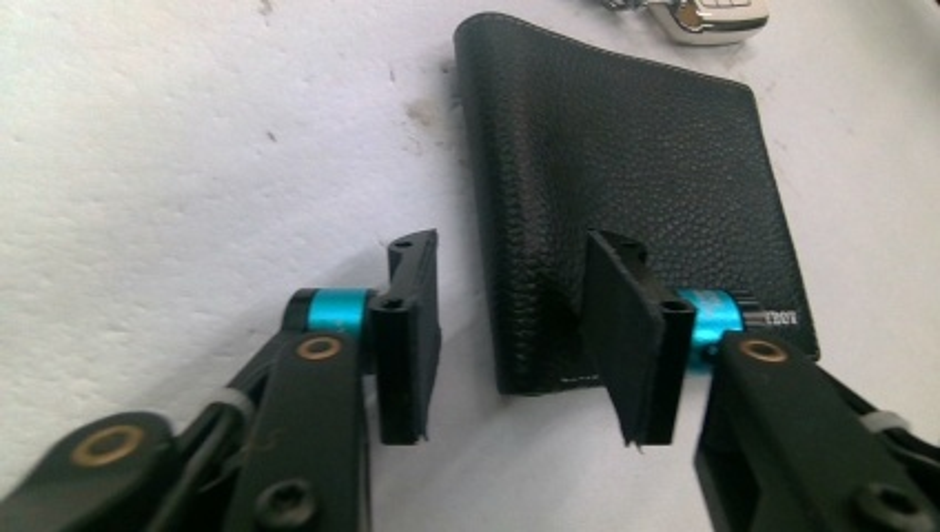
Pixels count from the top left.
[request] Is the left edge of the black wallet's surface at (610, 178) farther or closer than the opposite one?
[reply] Closer
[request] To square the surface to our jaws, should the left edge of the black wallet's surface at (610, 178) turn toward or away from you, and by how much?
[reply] Turn it 23° away from me
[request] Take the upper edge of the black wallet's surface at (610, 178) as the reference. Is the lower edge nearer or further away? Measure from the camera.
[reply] Nearer
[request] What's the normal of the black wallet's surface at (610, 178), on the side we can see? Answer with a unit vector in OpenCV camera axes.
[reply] (0.39, -0.26, -0.88)
